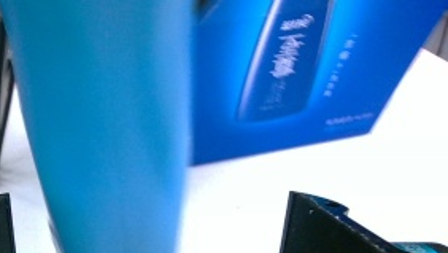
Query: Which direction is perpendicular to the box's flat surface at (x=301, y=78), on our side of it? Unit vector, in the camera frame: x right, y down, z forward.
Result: (0.38, 0.58, -0.72)
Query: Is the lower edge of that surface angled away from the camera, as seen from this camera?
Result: yes
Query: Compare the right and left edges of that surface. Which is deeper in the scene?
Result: right
